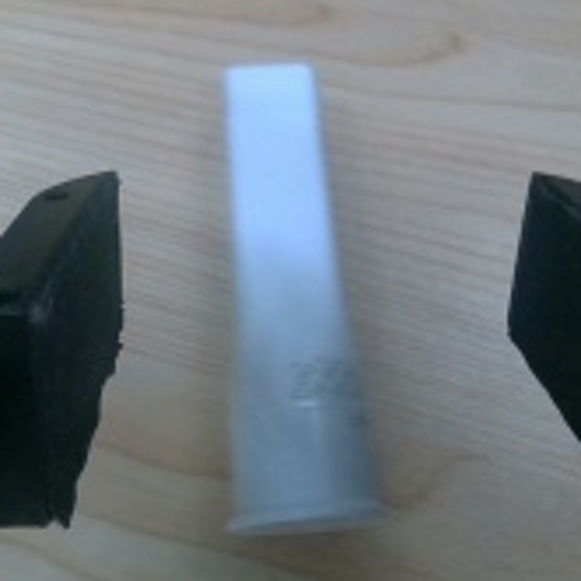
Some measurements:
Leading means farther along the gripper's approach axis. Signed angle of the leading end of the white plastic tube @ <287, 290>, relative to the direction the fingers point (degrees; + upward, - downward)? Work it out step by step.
Ends: upper <269, 64>; lower <307, 531>
Axis, lower to upper (right, down, forward): (-0.08, -0.93, 0.37)
Fingers: (-0.06, -0.42, 0.91)
Result: 43
